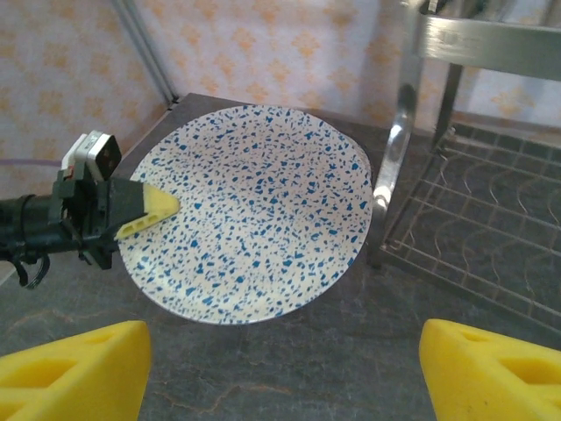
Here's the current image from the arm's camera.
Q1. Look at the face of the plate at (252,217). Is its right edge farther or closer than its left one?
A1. Closer.

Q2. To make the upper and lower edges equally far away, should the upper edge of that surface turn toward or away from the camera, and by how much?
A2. Turn it 30° toward the camera.

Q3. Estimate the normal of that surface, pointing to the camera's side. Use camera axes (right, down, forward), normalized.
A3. x=-0.10, y=-0.52, z=-0.85

